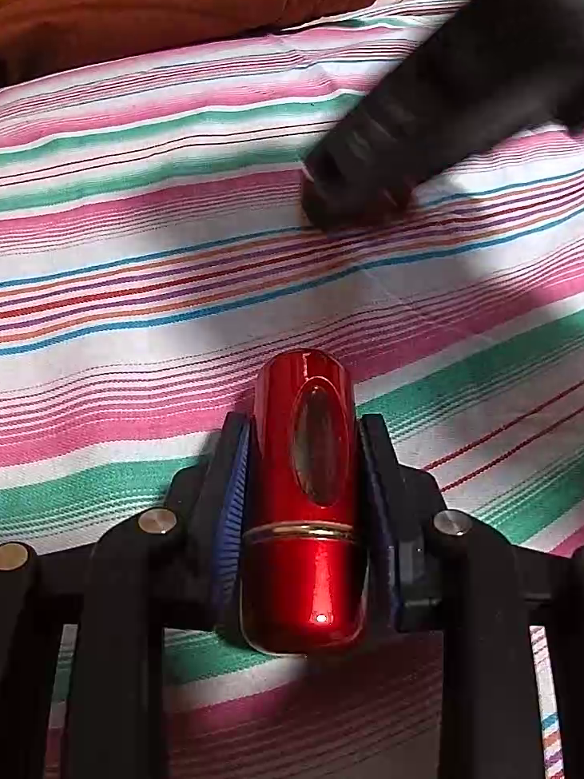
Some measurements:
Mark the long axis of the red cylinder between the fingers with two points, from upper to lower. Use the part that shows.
(304, 350) and (300, 654)
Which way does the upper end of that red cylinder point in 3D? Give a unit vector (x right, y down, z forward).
x=0.02, y=-0.85, z=0.53
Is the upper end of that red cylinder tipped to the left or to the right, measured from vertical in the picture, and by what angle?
Right by 1°
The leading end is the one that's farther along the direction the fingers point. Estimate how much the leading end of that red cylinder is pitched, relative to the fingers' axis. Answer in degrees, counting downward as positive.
-32
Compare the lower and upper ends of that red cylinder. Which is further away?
Upper
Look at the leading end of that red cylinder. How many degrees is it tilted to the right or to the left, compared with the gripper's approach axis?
Right by 1°
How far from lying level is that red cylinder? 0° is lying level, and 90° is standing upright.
1°
